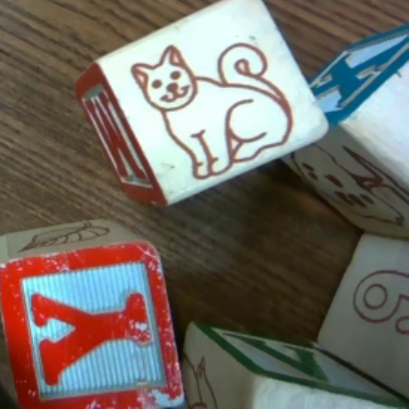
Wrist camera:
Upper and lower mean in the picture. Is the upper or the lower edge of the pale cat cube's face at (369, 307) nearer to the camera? the lower edge
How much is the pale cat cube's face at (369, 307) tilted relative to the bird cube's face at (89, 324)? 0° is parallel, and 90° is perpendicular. 88 degrees
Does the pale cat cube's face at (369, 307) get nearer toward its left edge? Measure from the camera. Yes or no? no
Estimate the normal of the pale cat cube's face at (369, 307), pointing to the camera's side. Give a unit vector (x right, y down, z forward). (-0.86, -0.35, -0.37)
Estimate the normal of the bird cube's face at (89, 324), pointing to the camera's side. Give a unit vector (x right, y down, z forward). (0.34, 0.06, -0.94)
